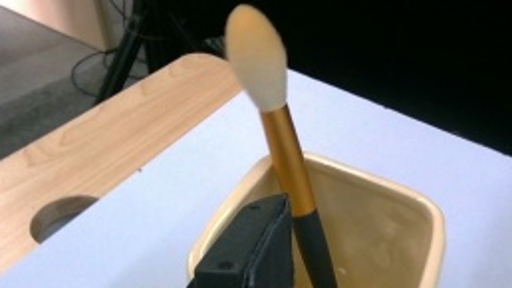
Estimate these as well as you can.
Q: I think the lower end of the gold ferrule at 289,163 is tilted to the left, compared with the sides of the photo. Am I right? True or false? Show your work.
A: Ends: lower 306,214; upper 271,109
Result: False.
